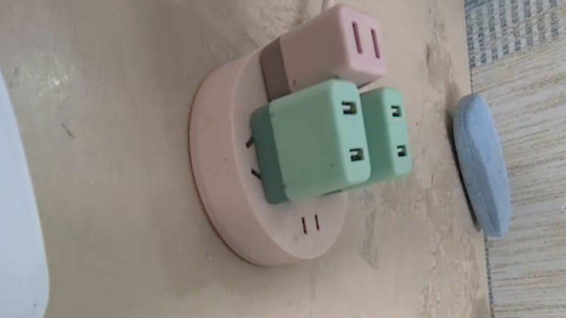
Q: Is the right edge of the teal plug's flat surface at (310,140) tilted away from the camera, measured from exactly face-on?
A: no
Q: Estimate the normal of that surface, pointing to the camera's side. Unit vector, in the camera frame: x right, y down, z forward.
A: [-0.54, 0.04, -0.84]
